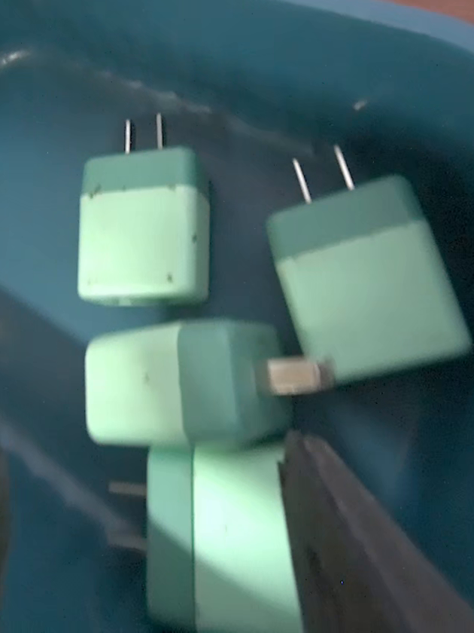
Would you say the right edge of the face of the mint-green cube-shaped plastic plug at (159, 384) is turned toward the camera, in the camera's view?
Yes.
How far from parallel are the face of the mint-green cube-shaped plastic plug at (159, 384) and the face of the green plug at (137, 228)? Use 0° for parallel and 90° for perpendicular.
7 degrees.
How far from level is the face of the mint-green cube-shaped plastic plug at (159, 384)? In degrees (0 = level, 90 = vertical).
10 degrees.
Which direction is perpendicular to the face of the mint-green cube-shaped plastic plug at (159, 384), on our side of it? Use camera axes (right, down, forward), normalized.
x=-0.25, y=0.00, z=-0.97
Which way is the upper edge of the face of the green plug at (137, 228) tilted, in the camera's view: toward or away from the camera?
Away.
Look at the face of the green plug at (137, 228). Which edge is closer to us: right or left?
Right.
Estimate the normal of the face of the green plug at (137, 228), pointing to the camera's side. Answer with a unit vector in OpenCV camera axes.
x=-0.20, y=-0.12, z=-0.97
